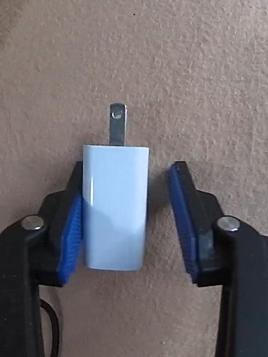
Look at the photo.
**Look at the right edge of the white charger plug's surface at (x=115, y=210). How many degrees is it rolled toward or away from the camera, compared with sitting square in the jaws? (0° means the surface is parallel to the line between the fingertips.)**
1° away

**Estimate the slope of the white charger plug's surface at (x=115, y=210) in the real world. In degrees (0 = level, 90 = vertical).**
6°

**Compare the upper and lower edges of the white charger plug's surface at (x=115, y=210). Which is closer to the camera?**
upper

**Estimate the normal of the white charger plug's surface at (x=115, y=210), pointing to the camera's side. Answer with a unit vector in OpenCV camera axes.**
x=0.04, y=0.14, z=-0.99

